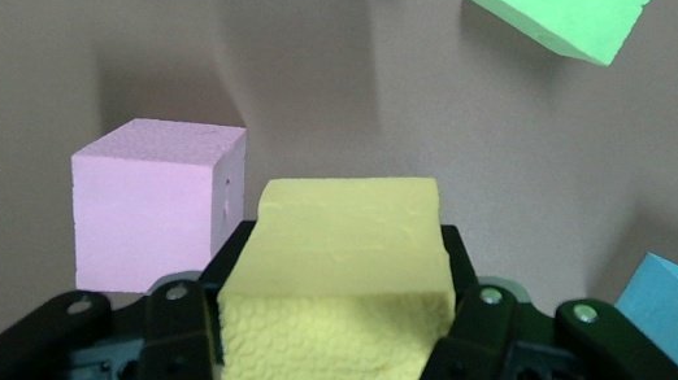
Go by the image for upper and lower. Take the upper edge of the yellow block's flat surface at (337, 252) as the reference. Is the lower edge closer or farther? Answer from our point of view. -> closer
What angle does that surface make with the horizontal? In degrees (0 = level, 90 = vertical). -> 87 deg
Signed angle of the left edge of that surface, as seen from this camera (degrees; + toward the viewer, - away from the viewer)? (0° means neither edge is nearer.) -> -3
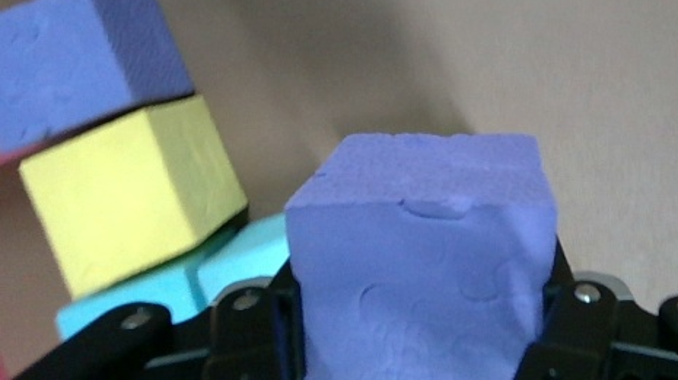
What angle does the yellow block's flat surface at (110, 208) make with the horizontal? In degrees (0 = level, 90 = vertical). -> 1 deg
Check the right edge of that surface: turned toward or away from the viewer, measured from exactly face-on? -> toward
